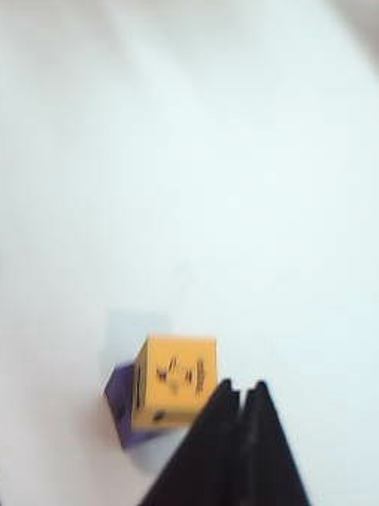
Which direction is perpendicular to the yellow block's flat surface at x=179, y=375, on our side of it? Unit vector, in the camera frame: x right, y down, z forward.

(0.22, -0.47, -0.85)

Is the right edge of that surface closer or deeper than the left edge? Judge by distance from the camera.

Deeper.

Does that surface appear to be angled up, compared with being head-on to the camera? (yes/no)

Yes.

